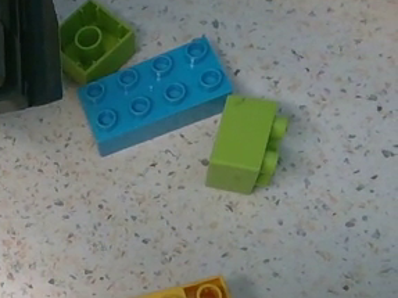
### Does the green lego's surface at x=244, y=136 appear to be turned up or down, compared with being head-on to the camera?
up

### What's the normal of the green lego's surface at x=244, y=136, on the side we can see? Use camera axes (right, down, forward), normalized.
(0.01, -0.38, -0.92)

